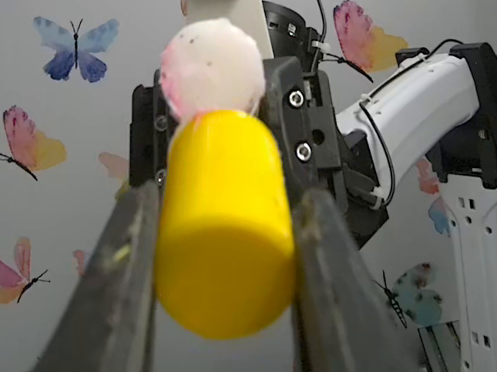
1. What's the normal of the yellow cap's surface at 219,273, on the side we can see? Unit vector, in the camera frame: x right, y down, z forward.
(0.11, 0.54, -0.84)
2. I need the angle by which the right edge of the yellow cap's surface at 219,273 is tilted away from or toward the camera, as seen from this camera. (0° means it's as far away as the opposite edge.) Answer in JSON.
{"direction": "away", "degrees": 5}
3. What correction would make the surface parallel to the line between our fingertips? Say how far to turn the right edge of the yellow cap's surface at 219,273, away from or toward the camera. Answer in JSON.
{"turn": "toward", "degrees": 3}
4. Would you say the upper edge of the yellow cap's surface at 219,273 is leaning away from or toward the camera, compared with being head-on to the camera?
Toward
